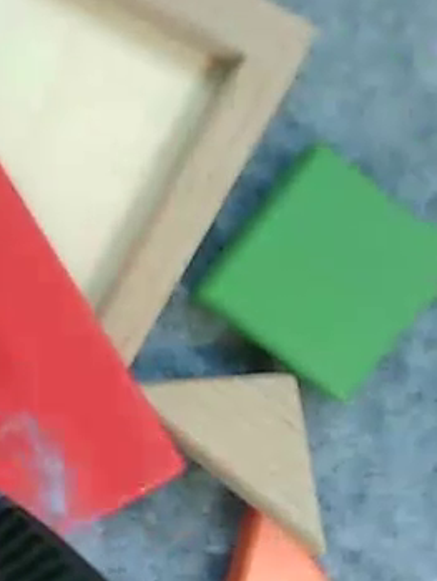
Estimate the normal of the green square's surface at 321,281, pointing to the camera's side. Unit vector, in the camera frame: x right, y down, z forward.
(0.29, 0.08, -0.95)
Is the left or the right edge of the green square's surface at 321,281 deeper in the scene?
The right edge.
